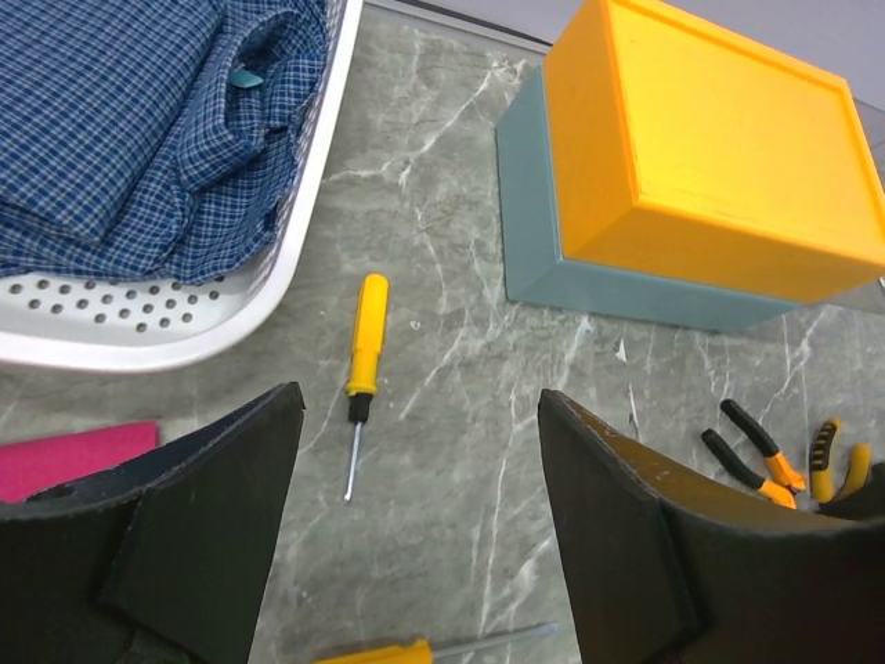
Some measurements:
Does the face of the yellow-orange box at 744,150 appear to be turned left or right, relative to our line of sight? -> Right.
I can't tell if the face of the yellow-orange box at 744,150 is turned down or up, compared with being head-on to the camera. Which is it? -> Up.
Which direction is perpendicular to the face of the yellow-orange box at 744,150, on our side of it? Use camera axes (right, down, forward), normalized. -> [0.38, -0.32, -0.87]
